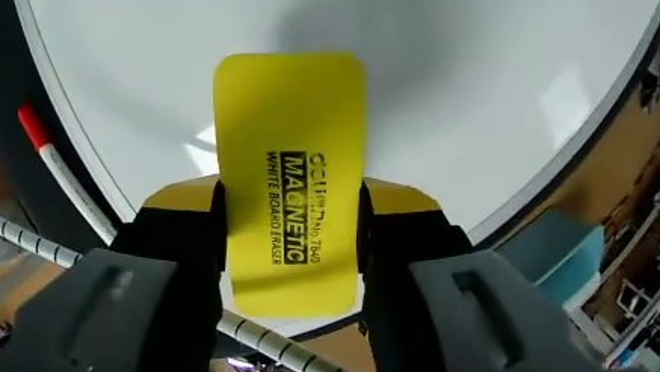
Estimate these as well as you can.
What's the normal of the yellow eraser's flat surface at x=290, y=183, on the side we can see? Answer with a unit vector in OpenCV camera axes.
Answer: x=0.11, y=0.36, z=-0.93
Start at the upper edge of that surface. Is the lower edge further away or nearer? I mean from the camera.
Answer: Further away
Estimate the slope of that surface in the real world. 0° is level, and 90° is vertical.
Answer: 5°
